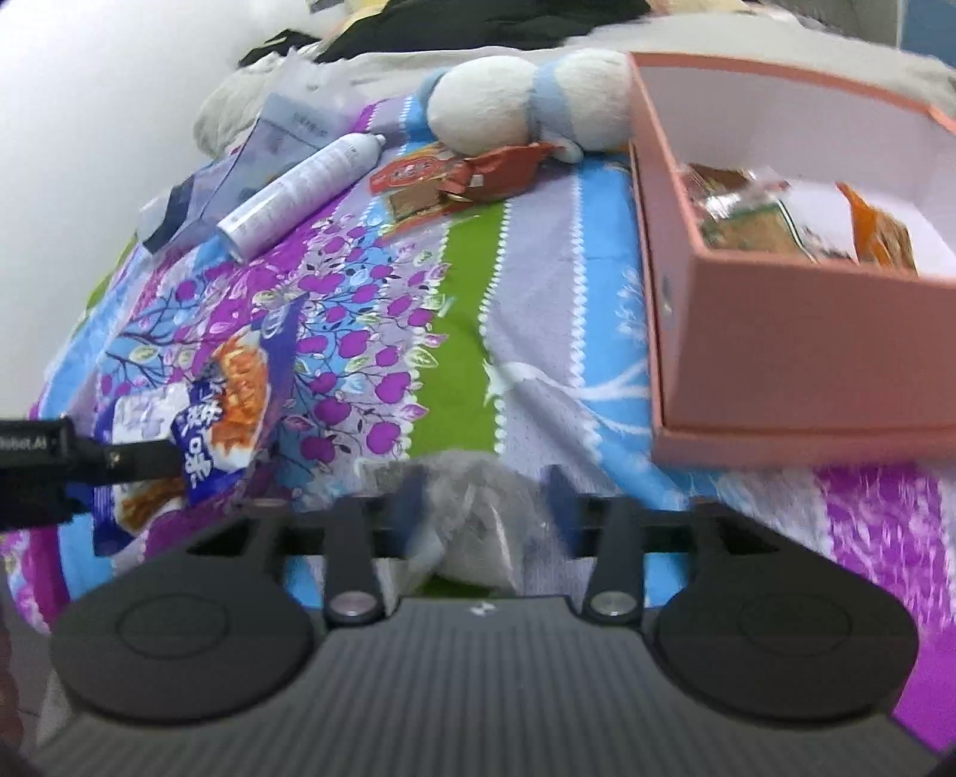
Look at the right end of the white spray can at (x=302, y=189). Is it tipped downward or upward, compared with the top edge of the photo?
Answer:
Upward.
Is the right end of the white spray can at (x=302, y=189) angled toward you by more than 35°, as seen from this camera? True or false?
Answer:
False.
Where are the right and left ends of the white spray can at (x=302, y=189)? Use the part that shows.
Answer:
(x=382, y=134) and (x=227, y=250)
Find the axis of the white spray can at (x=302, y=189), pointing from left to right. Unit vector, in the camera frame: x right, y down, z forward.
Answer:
[0.57, -0.73, 0.38]
